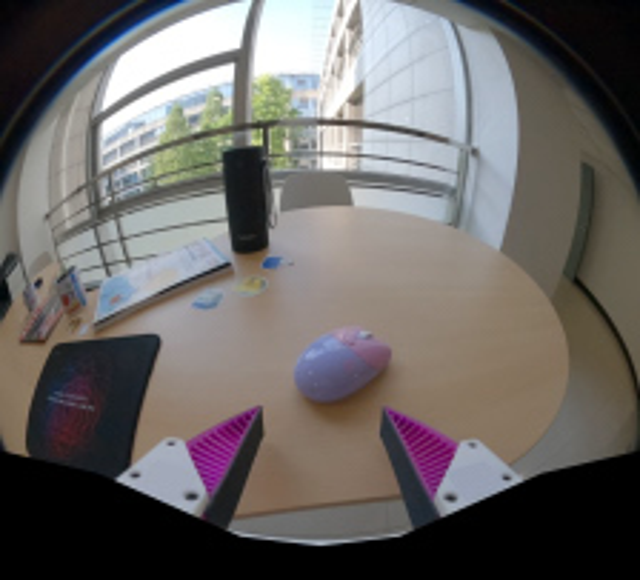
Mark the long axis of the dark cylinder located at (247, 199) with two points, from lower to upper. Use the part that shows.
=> (250, 251) and (246, 148)
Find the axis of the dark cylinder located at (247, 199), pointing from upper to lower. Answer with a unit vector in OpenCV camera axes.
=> [-0.04, 0.86, 0.50]
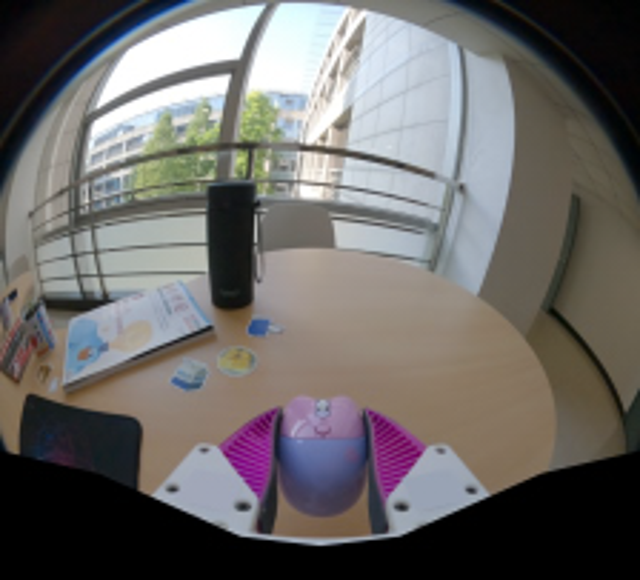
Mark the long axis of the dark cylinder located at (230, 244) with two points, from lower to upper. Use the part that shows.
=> (233, 307) and (231, 181)
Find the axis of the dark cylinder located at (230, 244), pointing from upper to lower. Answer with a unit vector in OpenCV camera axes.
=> [-0.11, 0.90, 0.41]
